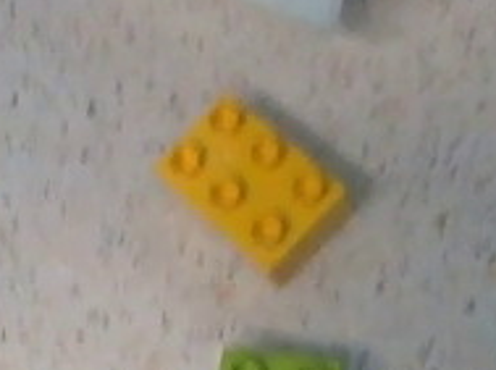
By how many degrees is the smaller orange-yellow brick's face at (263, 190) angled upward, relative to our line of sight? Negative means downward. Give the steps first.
Normal (right, down, forward): x=-0.17, y=-0.35, z=-0.92
Result: 20

